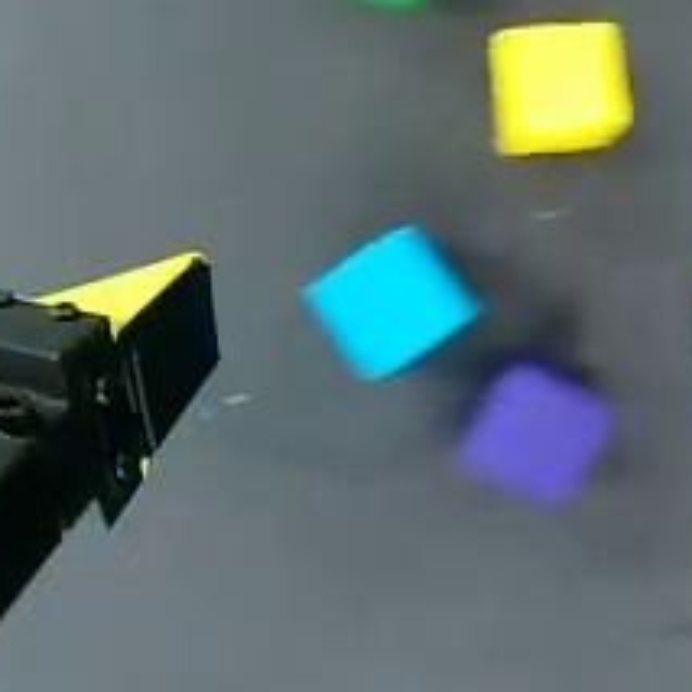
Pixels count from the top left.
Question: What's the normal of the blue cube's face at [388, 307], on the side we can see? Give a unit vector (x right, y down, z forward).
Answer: [-0.20, 0.06, -0.98]

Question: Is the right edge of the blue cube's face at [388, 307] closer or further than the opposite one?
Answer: closer

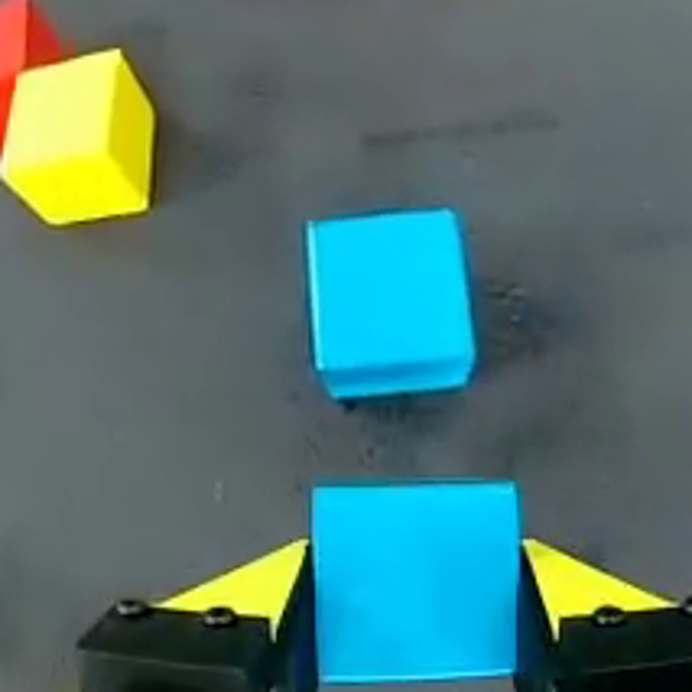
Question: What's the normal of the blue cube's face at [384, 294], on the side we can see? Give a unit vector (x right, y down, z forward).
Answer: [-0.09, -0.23, -0.97]

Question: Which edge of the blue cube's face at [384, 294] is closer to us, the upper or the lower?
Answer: lower

